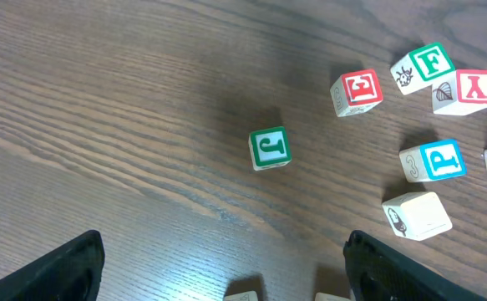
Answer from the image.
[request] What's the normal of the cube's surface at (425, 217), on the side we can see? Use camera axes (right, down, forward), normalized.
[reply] (-0.02, -0.16, -0.99)
